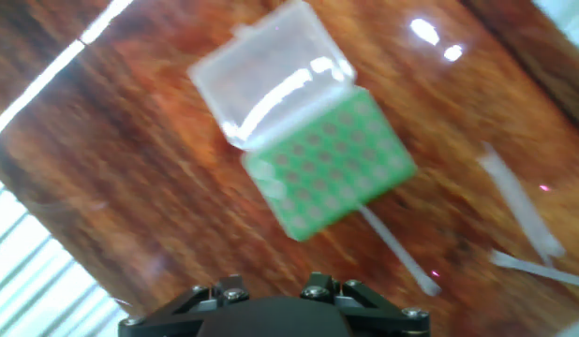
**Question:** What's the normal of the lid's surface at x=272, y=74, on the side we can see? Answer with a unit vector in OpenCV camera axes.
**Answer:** (-0.02, 0.02, -1.00)

